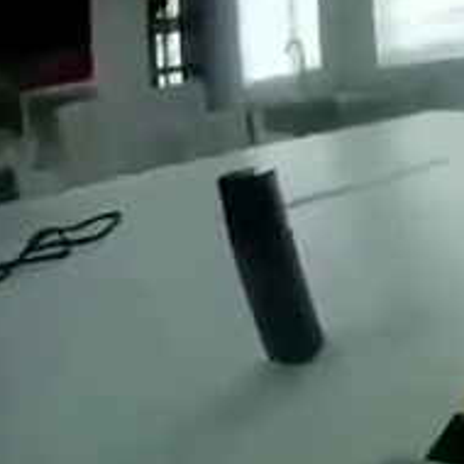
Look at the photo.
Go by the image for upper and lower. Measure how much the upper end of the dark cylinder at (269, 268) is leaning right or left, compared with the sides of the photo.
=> Left by 16 deg.
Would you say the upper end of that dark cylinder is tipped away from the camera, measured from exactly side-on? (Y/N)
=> N
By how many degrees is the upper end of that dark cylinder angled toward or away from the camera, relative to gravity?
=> Away by 1 deg.
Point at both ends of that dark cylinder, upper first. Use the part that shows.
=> (245, 170) and (301, 363)
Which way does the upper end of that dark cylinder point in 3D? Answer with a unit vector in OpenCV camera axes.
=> [-0.24, -0.95, -0.21]
